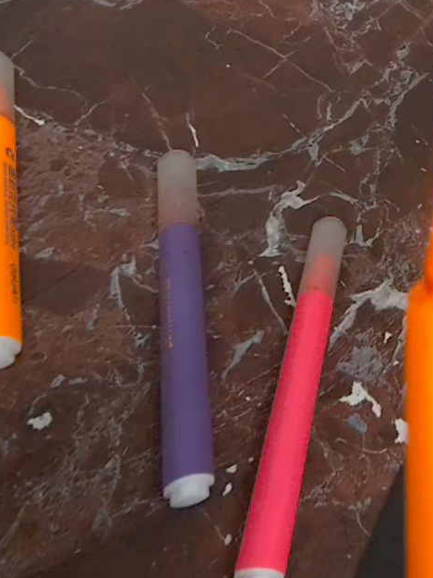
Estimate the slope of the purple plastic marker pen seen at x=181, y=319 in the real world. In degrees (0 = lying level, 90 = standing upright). 0°
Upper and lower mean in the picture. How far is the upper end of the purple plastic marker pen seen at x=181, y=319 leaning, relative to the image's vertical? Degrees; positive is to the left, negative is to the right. 2
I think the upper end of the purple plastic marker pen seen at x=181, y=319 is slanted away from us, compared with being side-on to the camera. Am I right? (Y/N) Y
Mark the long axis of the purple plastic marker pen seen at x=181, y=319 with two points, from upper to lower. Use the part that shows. x=174, y=151 and x=189, y=505
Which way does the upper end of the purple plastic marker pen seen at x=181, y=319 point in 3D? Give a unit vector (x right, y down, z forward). x=-0.11, y=-0.88, z=0.46
